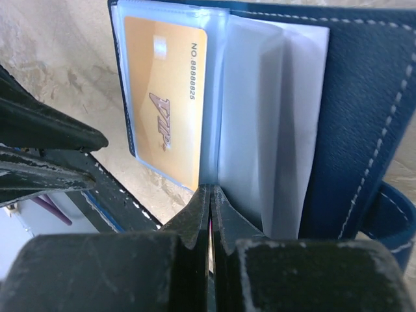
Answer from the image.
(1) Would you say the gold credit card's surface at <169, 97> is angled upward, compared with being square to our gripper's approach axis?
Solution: Yep.
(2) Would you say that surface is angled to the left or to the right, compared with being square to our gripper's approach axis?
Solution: Left.
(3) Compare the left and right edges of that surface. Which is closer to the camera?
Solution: Right.
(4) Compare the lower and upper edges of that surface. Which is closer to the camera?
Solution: Upper.
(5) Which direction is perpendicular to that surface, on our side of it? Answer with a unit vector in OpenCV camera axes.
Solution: [-0.64, 0.37, -0.67]
